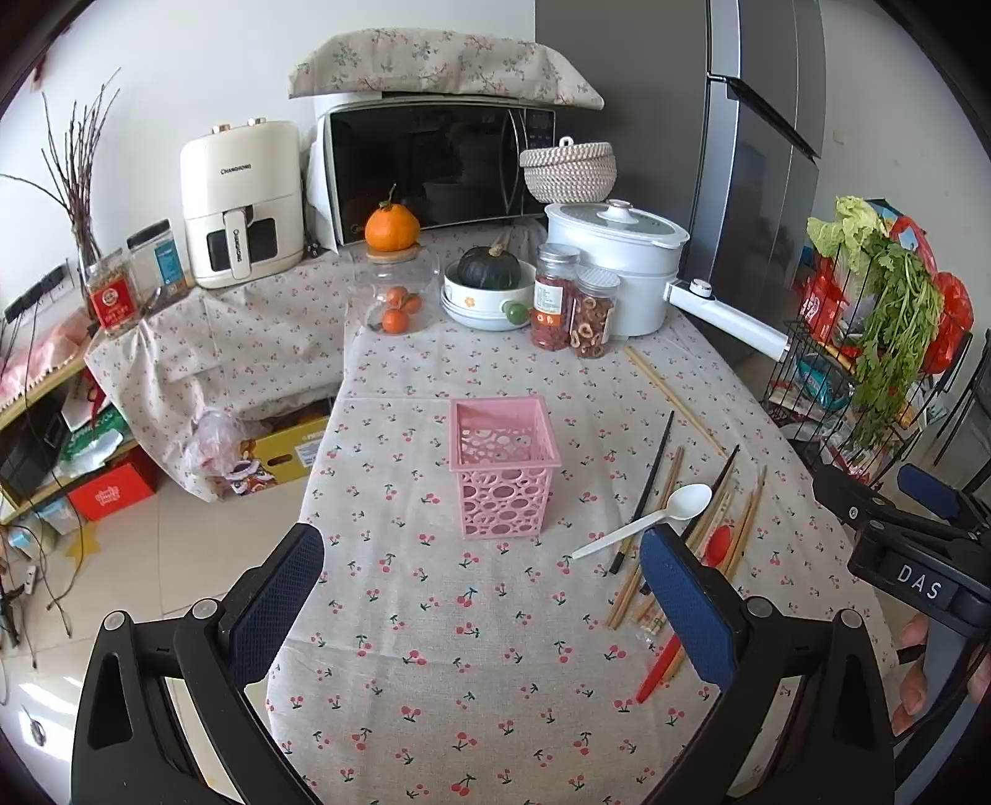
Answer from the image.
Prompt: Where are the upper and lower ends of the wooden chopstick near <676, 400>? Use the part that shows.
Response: <625, 347> and <724, 456>

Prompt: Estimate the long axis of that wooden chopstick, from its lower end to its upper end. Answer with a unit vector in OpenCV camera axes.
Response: x=-0.32, y=-0.62, z=0.71

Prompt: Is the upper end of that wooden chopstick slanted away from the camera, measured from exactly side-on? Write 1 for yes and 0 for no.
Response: 1

